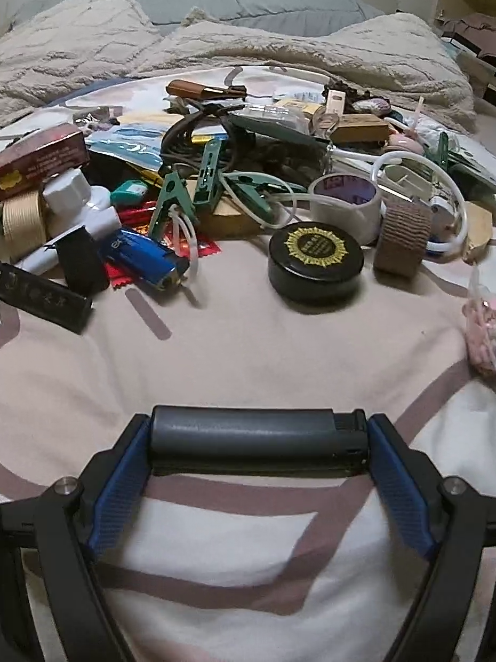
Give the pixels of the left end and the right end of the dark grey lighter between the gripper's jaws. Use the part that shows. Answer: (149, 435) and (368, 446)
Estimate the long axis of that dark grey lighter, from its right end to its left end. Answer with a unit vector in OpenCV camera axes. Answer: (-1.00, -0.06, 0.00)
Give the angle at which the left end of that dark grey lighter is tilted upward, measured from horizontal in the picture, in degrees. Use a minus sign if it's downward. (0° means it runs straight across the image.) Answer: 3
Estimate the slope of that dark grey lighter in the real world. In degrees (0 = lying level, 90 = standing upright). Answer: 2 degrees
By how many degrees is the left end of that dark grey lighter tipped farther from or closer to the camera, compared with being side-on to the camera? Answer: closer by 3 degrees
